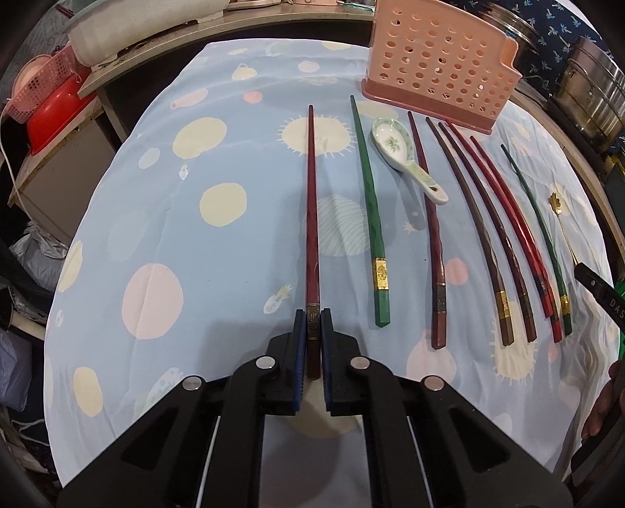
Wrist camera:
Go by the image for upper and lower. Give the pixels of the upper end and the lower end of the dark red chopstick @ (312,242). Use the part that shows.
(310,105) and (313,379)
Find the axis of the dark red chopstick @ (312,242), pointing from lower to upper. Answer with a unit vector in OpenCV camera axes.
[-0.01, -0.89, 0.45]
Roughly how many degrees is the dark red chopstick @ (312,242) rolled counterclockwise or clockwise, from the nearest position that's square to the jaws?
1 deg counterclockwise
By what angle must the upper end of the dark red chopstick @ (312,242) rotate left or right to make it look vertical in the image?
turn it 1 deg right
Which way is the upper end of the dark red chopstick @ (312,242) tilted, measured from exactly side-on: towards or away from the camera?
away from the camera
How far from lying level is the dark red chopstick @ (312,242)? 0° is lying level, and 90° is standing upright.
2 deg
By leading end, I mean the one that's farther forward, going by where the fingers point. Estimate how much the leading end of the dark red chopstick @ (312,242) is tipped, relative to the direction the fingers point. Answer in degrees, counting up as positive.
48
